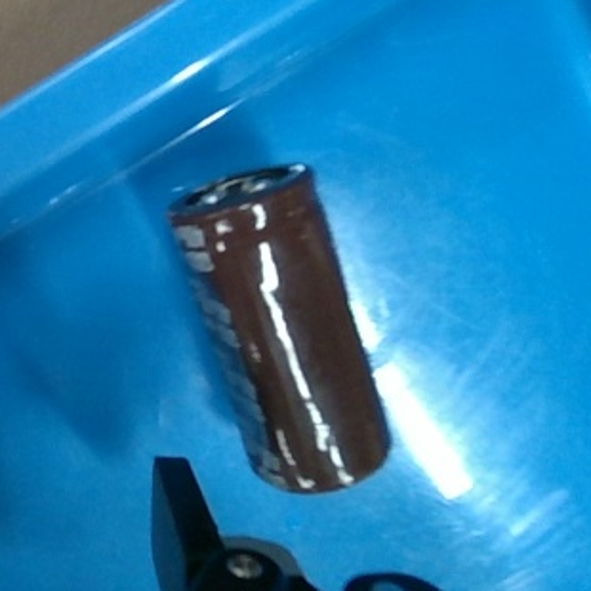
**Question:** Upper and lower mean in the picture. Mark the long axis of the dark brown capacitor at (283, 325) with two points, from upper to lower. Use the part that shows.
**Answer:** (240, 173) and (329, 490)

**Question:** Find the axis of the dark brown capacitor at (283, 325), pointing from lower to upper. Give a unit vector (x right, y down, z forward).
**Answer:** [-0.23, -0.91, -0.36]

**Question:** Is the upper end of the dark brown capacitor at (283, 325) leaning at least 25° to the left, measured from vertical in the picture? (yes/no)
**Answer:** No

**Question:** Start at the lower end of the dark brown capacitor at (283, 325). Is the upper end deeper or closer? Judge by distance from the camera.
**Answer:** Closer

